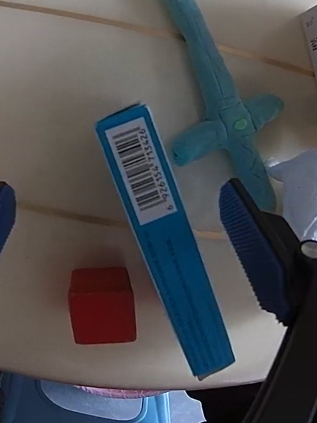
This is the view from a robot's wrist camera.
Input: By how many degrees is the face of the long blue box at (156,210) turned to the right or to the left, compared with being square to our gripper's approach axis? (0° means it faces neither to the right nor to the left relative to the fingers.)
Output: 2° right.
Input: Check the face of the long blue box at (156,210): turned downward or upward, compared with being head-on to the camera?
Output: Down.
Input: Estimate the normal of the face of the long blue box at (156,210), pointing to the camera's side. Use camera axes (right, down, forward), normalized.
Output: [0.16, 0.25, -0.96]
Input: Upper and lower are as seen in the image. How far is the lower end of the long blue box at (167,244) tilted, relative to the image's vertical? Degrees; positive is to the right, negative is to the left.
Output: 20
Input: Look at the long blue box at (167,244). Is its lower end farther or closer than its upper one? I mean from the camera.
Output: Farther.
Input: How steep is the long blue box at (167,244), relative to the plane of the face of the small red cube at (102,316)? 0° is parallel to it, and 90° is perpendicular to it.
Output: 2°.
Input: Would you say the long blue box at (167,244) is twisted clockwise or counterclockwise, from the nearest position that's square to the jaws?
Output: CCW.
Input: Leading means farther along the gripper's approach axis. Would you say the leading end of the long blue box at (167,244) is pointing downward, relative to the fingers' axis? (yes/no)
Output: No.
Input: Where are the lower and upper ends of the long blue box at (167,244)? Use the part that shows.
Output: (216,374) and (118,110)
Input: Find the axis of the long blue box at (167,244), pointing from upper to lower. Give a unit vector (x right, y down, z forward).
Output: [0.33, 0.90, 0.28]
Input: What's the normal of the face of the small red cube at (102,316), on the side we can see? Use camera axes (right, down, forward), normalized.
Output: [0.17, 0.21, -0.96]
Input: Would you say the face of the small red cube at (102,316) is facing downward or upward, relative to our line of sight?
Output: Down.
